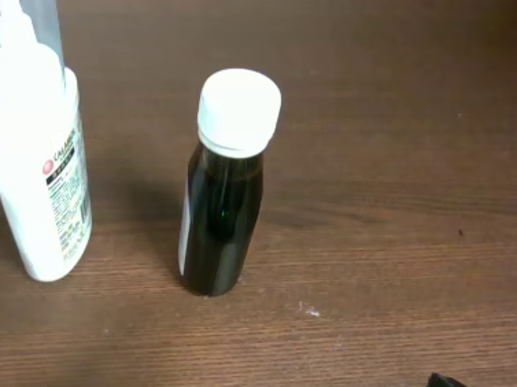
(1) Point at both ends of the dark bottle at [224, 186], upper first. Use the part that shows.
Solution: [244, 69] and [204, 294]
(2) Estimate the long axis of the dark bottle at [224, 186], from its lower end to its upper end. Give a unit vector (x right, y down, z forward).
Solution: x=0.19, y=-0.80, z=-0.58
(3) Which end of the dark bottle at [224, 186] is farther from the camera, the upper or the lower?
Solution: lower
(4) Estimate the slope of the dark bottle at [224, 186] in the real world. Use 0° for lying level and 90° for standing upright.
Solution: 81 deg
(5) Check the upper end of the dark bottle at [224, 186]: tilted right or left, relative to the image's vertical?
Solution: right
